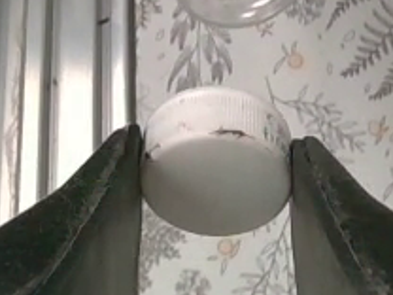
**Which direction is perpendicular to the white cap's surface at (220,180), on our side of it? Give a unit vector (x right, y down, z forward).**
x=-0.01, y=0.65, z=-0.76

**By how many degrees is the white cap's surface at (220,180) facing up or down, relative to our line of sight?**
Down by 43 degrees

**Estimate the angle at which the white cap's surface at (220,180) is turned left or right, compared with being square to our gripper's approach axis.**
Right by 1 degree

